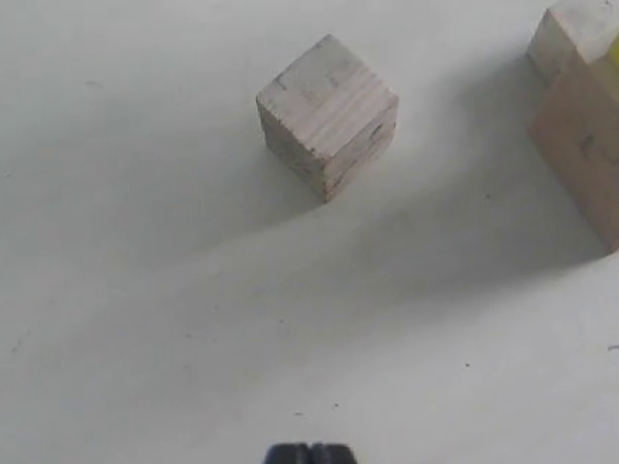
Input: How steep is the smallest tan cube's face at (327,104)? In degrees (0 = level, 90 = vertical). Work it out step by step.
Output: Normal (right, down, forward): x=-0.04, y=-0.33, z=-0.94
Up: x=-0.05, y=-0.33, z=-0.94
Result: 0 degrees.
